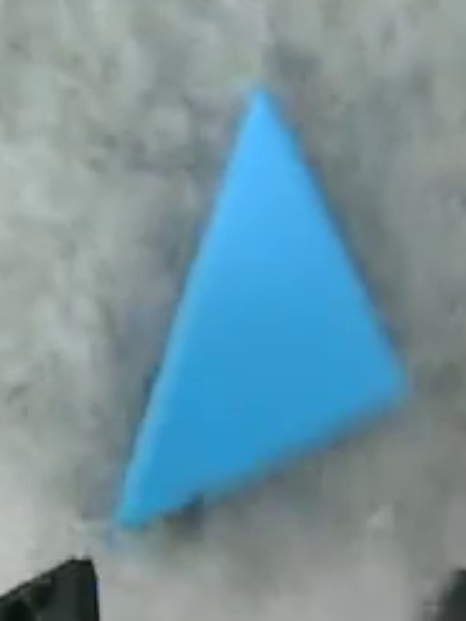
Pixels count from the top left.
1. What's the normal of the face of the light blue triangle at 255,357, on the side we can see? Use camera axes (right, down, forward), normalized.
x=0.06, y=0.20, z=-0.98
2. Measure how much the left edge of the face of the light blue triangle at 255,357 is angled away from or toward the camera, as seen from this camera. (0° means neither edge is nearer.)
4° toward
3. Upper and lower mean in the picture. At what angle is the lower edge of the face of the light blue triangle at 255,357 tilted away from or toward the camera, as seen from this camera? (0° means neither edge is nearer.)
14° away
